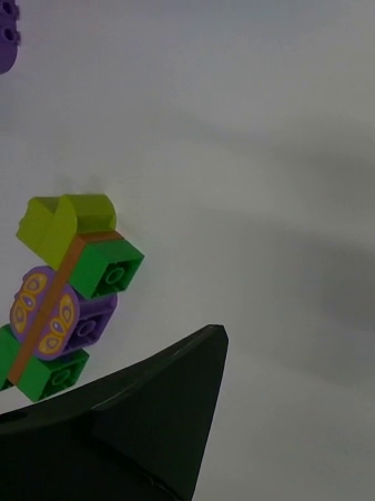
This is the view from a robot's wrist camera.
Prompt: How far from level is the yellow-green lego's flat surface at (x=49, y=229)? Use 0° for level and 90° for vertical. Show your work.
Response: Normal (right, down, forward): [-0.59, 0.10, -0.80]
Up: [-0.59, 0.11, -0.80]
Result: 1 degree.

